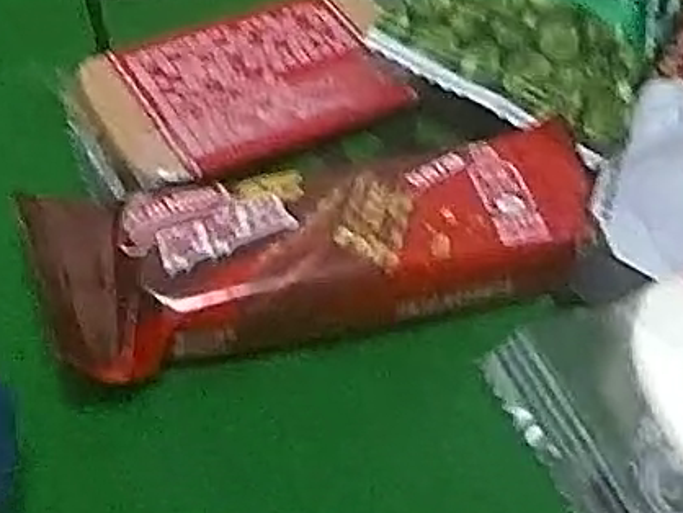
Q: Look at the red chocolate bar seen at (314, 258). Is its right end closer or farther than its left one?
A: farther
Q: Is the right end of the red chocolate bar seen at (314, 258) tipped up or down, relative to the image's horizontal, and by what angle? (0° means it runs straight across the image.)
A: up by 11°
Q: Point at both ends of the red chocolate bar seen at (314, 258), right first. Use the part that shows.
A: (592, 200) and (36, 310)
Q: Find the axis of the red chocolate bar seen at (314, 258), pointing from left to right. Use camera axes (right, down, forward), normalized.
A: [0.95, -0.19, 0.23]
